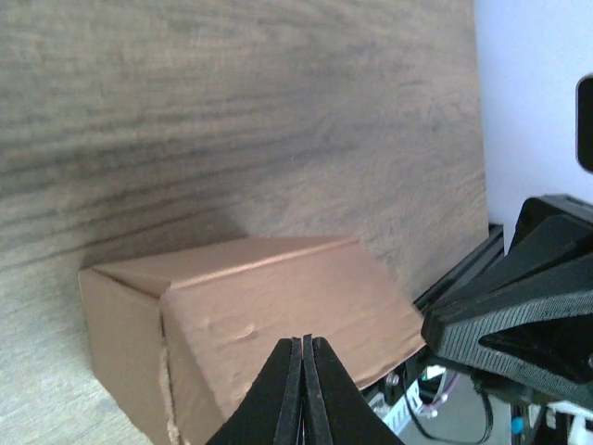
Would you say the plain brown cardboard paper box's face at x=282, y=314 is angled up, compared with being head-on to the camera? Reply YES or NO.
YES

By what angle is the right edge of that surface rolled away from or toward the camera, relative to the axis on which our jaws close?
27° away

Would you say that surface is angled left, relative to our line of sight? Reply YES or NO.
NO

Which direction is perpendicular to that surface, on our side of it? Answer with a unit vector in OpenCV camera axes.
(0.43, -0.71, -0.56)

